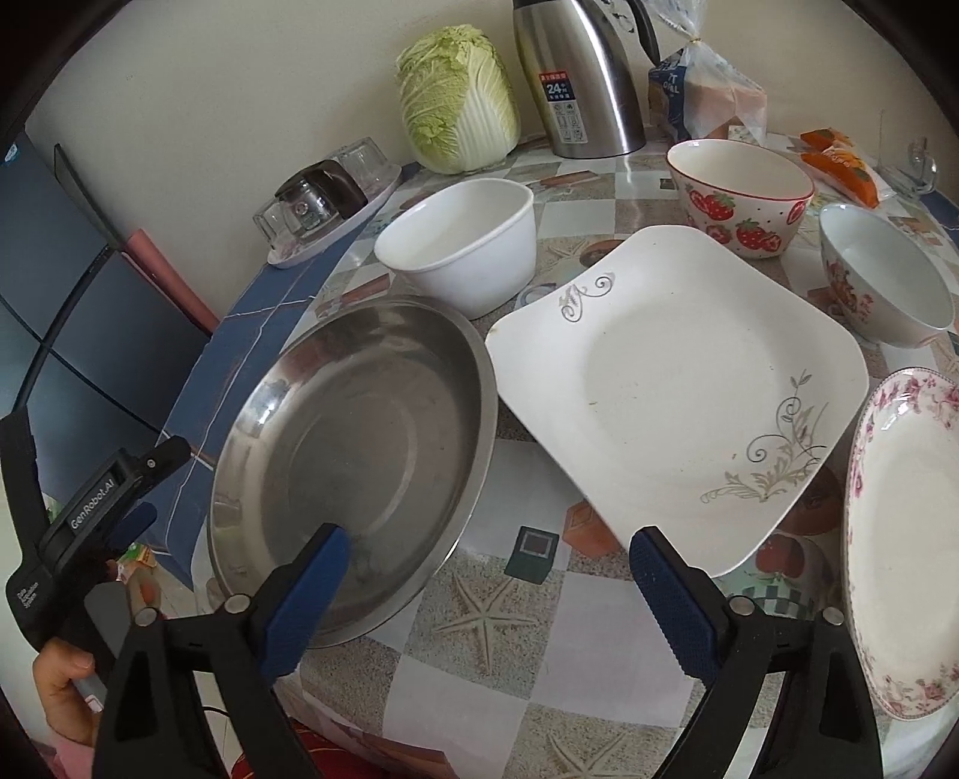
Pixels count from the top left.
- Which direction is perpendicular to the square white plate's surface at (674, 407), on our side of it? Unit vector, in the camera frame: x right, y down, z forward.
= (-0.36, -0.55, -0.75)
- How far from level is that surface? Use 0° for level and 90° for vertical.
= 0 deg
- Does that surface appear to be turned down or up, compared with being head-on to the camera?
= Up
